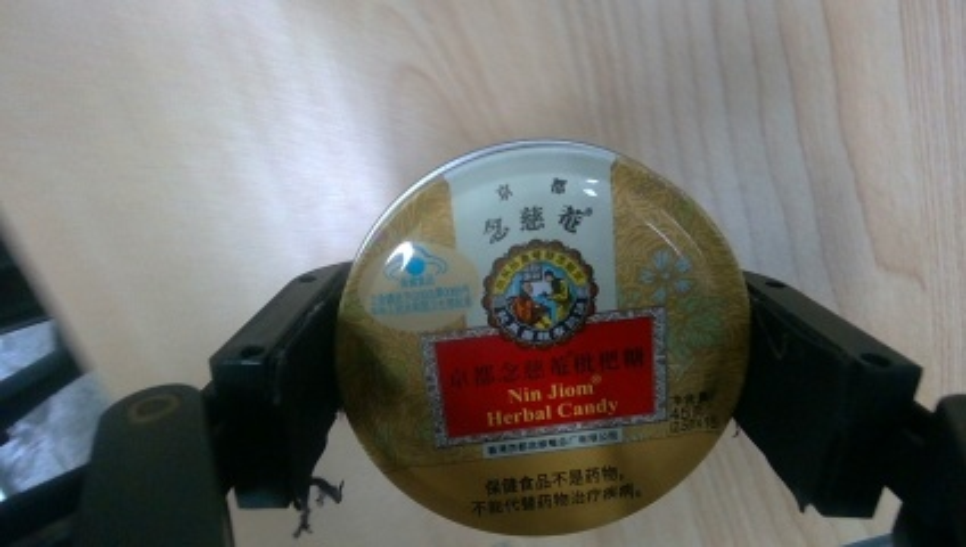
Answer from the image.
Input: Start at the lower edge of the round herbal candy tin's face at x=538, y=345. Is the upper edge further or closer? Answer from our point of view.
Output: closer
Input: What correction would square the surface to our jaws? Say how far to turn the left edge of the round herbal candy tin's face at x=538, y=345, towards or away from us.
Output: turn it 2° away from us
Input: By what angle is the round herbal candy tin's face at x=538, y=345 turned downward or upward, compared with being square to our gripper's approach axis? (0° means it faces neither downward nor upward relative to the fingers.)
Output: 5° up
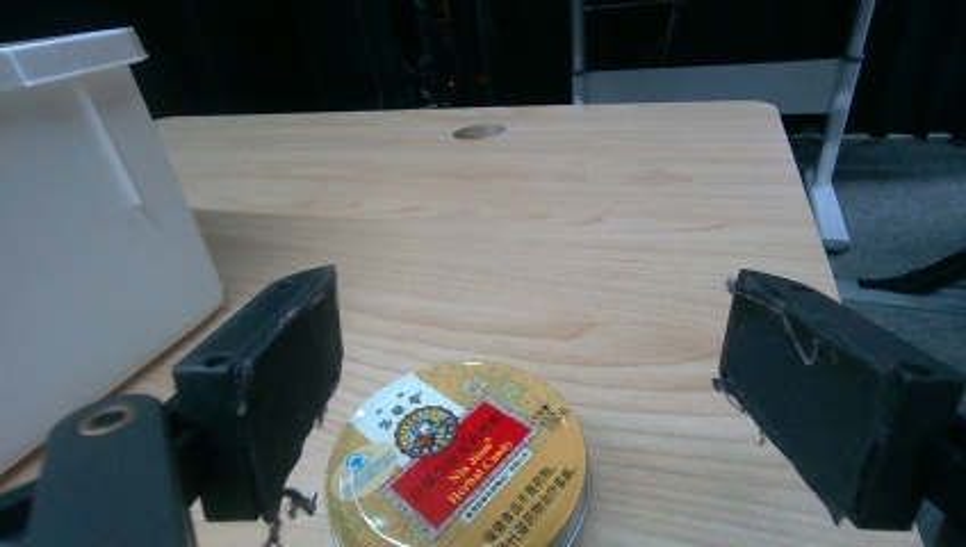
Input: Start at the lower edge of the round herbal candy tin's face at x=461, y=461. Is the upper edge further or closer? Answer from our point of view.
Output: further
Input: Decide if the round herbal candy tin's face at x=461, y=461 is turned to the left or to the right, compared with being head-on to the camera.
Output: left
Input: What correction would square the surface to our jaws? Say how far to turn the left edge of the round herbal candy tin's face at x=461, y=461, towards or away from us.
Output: turn it 7° towards us
